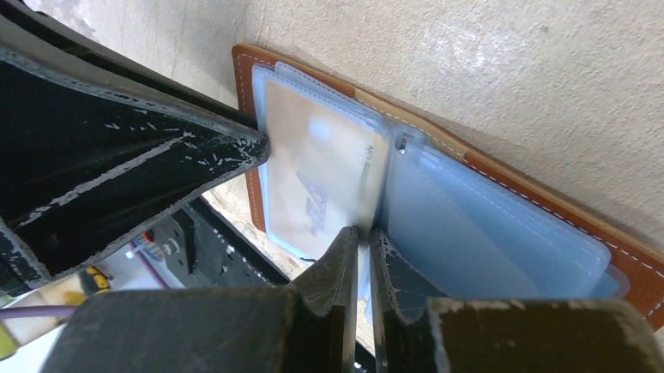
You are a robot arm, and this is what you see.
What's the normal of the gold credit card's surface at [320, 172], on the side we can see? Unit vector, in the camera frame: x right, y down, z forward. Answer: [-0.64, 0.44, -0.64]
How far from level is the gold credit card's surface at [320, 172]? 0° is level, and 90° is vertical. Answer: 3°
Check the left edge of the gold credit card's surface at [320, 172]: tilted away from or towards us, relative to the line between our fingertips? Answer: Away
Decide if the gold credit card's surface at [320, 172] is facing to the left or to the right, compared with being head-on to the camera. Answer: Left
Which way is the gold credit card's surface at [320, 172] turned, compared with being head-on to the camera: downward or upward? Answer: Down
